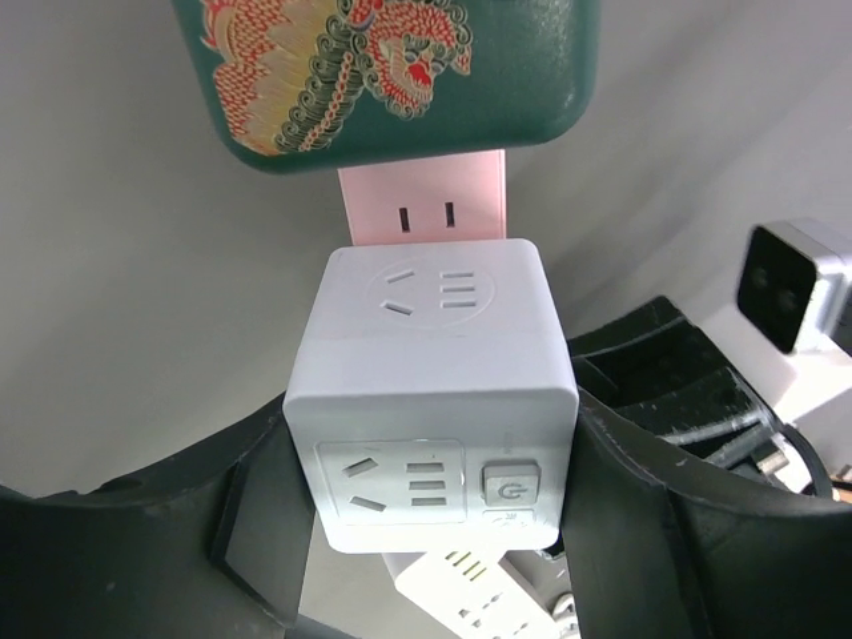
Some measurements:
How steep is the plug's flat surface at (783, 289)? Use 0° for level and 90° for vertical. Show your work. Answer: Normal (right, down, forward): x=-0.99, y=0.11, z=0.03
Up: x=0.37, y=0.41, z=-0.83
Result: 70 degrees.
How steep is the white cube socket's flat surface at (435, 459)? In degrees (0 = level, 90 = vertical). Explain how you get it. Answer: Normal (right, down, forward): x=-0.01, y=0.56, z=-0.83
Up: x=0.37, y=0.41, z=-0.83
Result: 24 degrees.
